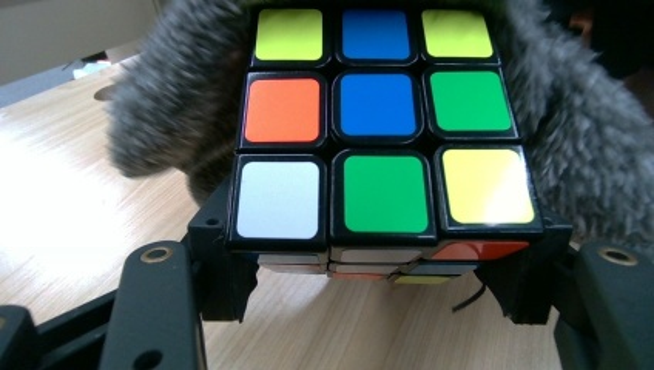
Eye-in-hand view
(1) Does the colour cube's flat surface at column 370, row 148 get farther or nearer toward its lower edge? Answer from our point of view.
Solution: Nearer
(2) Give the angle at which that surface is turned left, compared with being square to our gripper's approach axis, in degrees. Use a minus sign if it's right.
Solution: 2
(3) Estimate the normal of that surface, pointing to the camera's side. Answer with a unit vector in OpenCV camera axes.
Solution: x=-0.02, y=-0.33, z=-0.94
